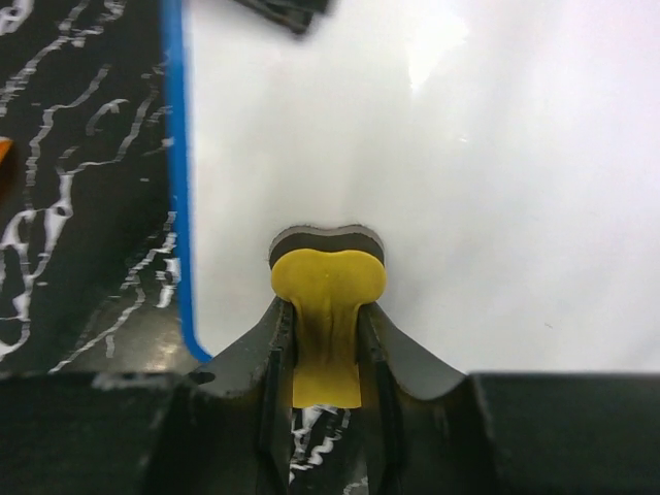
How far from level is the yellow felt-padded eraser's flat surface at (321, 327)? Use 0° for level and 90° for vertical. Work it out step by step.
Normal (right, down, forward): (0.06, 0.38, -0.92)
Up: (0.08, -0.27, -0.96)
Result: 38 deg
